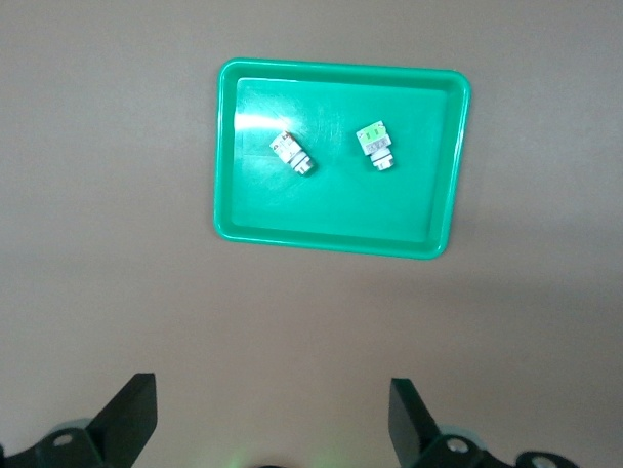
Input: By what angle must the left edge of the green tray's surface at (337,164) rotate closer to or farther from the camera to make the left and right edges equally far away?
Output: 0 degrees
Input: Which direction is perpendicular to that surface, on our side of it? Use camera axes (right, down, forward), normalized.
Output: (-0.06, 0.18, -0.98)
